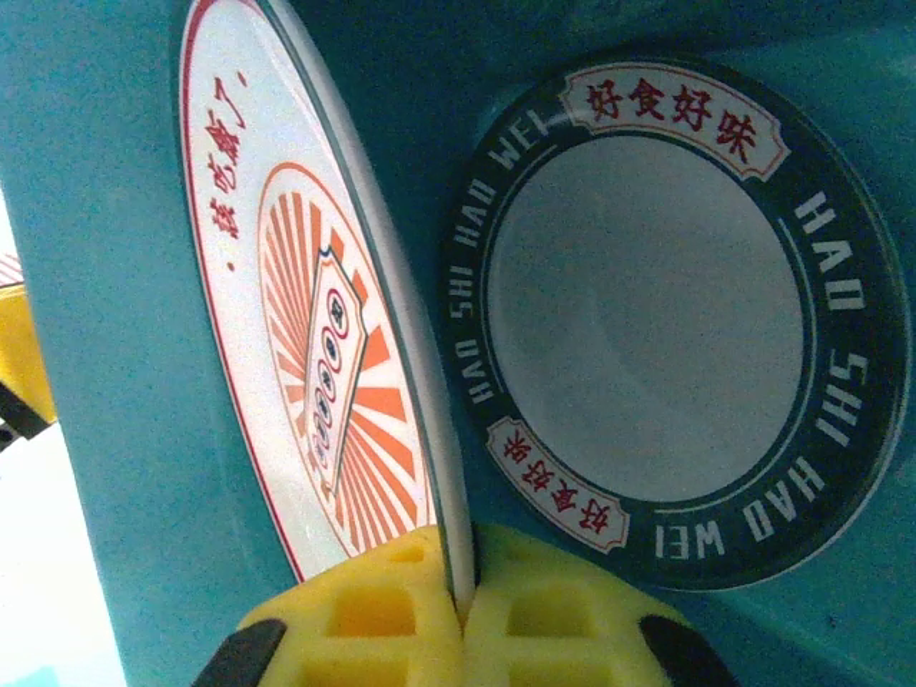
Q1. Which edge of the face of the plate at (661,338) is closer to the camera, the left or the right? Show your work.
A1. Normal (right, down, forward): (-0.79, 0.20, -0.58)
Result: the right edge

